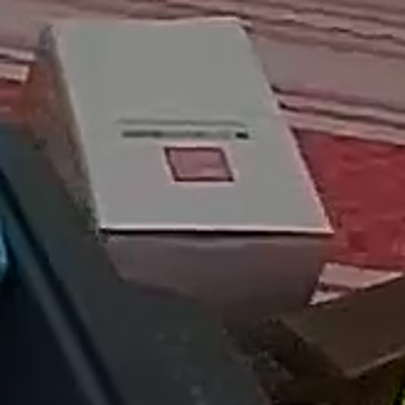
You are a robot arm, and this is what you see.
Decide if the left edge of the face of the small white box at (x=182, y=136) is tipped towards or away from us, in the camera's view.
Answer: Towards
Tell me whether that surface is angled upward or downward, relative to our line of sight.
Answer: Up
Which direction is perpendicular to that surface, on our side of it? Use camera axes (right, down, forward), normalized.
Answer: (0.17, -0.82, -0.55)
